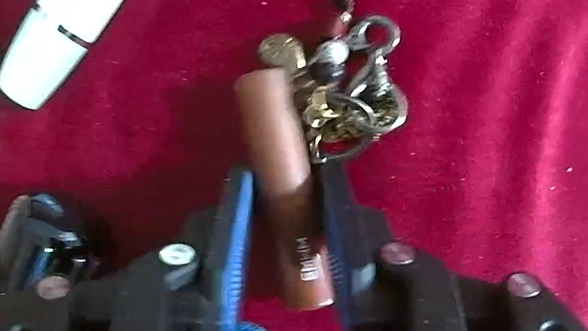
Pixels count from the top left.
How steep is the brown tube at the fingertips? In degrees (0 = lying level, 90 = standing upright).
2°
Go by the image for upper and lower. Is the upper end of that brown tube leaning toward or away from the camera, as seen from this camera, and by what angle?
toward the camera by 6°
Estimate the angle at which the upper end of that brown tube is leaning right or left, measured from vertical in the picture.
left by 13°
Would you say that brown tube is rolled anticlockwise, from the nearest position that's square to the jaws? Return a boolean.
true
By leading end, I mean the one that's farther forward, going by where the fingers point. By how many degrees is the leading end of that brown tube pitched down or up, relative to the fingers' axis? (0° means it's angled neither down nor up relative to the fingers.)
up by 63°
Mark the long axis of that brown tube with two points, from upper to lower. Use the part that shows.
(258, 70) and (315, 309)
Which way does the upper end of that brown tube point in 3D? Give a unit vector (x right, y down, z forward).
(-0.23, -0.97, -0.04)
